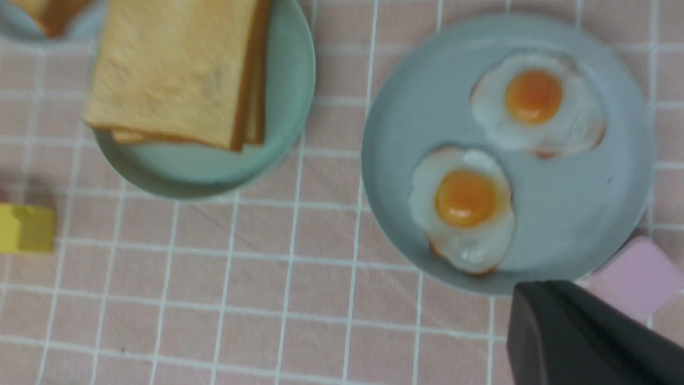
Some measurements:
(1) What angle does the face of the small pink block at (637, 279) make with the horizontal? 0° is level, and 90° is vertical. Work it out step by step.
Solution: Normal (right, down, forward): (-0.22, -0.16, -0.96)
Up: (-0.22, -0.16, -0.96)
Result: 0 degrees.
